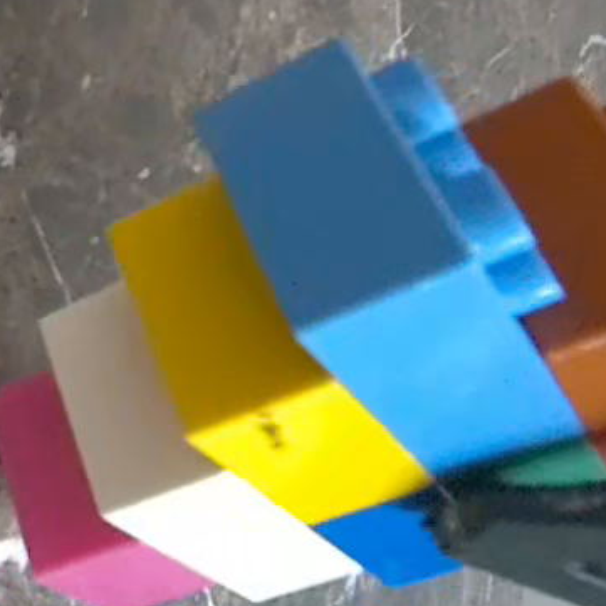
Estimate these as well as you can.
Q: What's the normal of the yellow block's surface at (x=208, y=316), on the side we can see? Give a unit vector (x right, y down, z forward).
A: (-0.12, -0.21, -0.97)
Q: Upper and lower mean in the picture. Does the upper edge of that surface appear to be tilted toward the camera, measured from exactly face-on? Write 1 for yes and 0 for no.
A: 0
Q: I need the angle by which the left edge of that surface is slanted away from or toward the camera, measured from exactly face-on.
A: 11 degrees away from the camera
